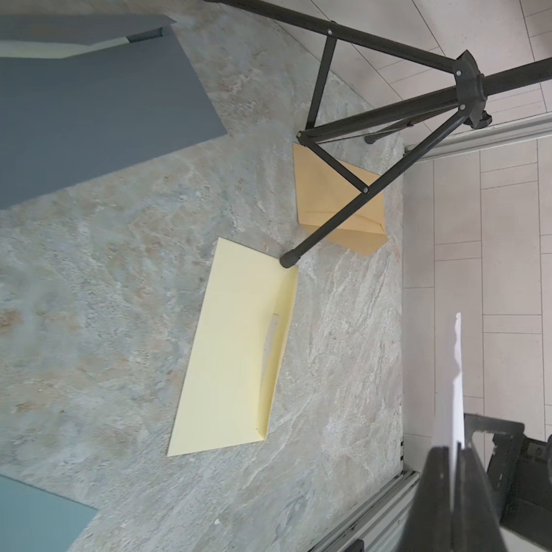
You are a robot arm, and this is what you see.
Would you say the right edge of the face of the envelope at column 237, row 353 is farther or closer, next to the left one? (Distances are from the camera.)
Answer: Farther.
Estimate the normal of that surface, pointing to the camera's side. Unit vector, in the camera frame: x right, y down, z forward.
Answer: (0.61, -0.04, -0.79)
